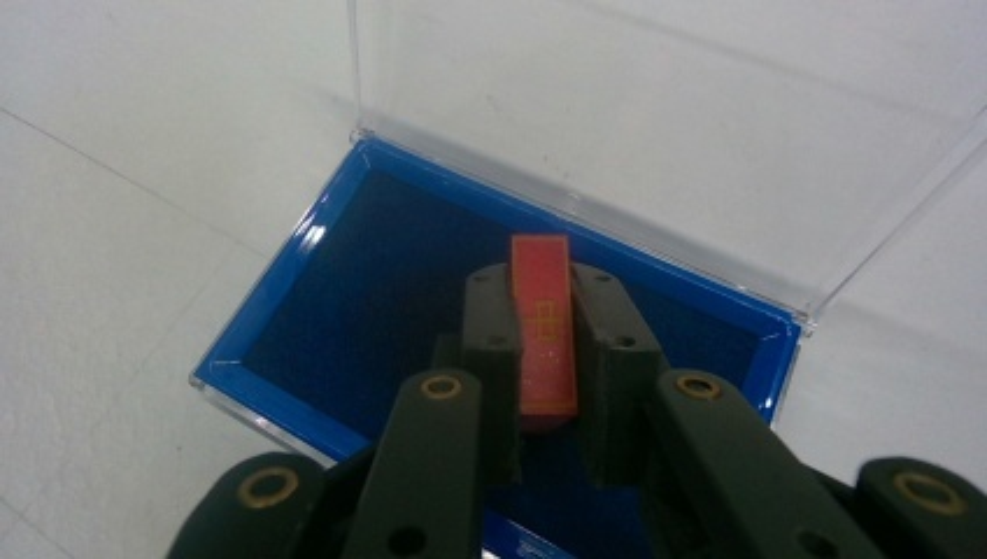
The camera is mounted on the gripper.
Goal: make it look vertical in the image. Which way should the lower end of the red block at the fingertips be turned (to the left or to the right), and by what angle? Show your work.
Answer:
Ends: lower (553, 428); upper (538, 232)
Result: turn it left by 4 deg
